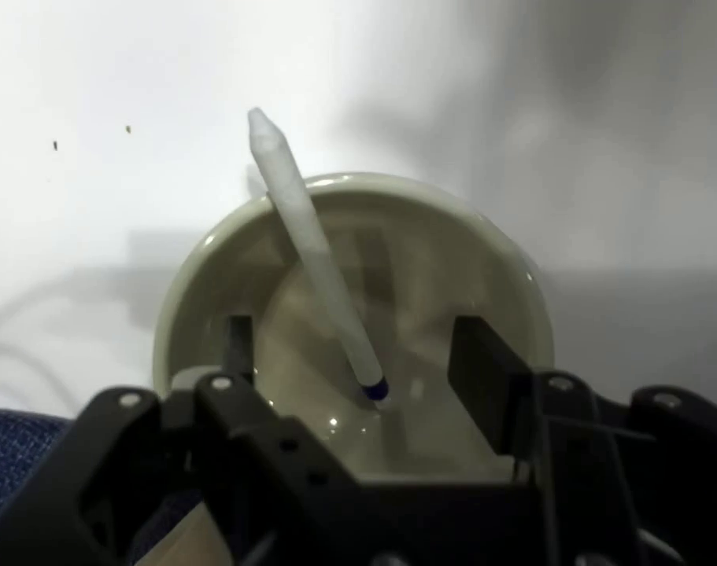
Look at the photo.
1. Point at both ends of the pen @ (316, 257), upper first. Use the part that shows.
(251, 109) and (382, 406)
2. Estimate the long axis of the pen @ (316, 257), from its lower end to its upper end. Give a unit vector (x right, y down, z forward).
x=-0.27, y=-0.69, z=-0.67
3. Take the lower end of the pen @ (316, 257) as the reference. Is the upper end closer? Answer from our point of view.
Yes
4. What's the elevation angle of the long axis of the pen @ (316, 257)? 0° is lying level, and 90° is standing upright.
28°
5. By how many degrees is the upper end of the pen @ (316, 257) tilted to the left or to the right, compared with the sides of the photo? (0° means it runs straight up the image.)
Left by 24°
